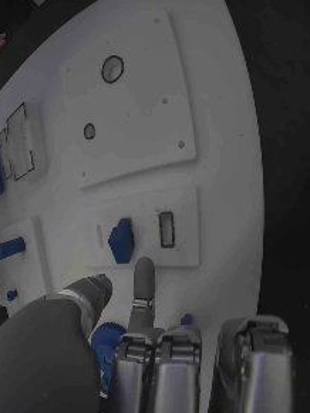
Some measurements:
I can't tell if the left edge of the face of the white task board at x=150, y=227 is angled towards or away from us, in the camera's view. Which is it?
Away from us.
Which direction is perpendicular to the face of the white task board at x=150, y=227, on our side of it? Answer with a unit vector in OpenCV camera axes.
(-0.23, 0.00, -0.97)
